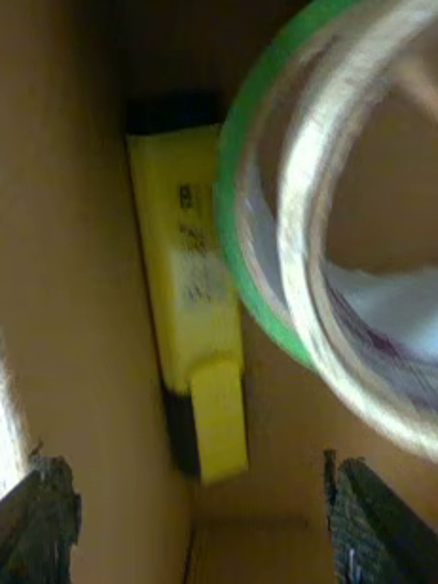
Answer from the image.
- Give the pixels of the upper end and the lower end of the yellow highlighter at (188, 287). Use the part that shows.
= (165, 96) and (213, 482)
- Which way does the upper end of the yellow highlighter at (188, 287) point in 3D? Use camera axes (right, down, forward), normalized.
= x=-0.09, y=-0.90, z=-0.42
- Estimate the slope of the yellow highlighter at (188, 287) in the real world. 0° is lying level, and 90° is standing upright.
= 1 deg
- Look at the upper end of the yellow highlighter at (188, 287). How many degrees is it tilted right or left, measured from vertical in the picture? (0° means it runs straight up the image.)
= left by 7 deg
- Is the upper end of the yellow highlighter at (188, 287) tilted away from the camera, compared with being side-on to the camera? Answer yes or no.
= no
